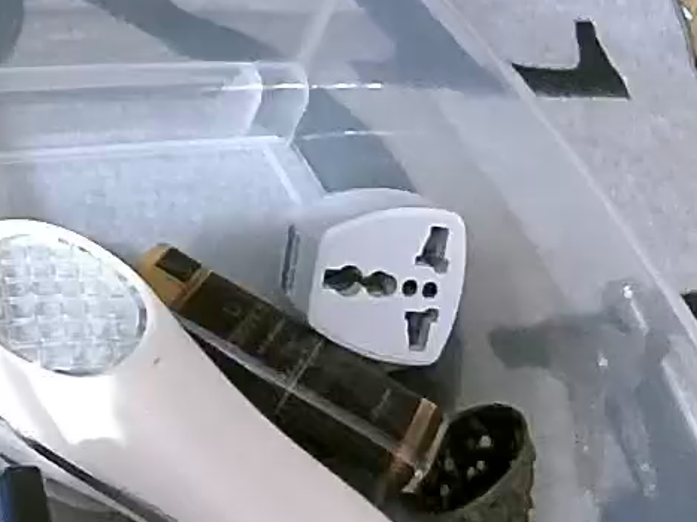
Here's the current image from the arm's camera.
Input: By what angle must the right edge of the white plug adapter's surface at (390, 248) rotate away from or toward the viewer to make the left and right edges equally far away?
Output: turn it 16 deg toward the viewer
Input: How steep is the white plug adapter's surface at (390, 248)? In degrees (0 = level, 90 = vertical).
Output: 51 deg
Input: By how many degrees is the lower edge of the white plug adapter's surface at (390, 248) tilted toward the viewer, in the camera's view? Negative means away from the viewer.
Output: -9
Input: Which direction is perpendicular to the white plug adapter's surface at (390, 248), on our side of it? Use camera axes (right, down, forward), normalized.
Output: x=0.23, y=0.16, z=-0.96
